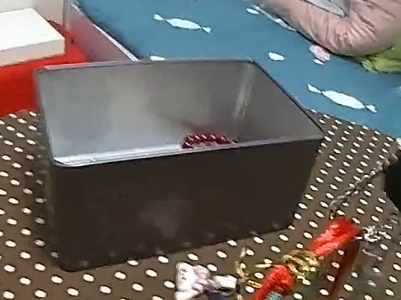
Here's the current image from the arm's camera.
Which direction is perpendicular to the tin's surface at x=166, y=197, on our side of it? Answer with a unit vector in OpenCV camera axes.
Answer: x=0.37, y=0.58, z=-0.73
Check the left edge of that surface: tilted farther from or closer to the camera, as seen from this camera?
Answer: closer
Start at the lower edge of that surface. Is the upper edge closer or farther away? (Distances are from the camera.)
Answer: closer
